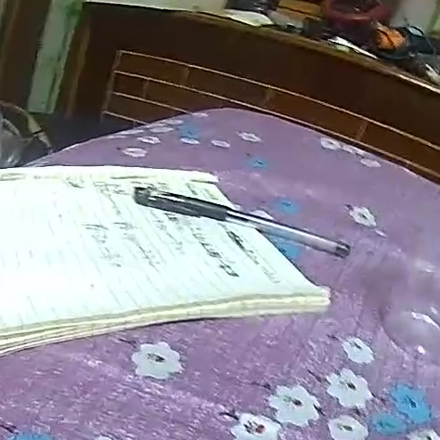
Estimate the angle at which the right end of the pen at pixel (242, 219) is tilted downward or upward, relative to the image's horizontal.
15 deg down
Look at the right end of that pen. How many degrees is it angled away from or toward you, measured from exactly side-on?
5 deg away
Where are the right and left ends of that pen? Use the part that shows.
(350, 251) and (133, 194)
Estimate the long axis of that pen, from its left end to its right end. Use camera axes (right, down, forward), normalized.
x=0.96, y=0.28, z=0.04
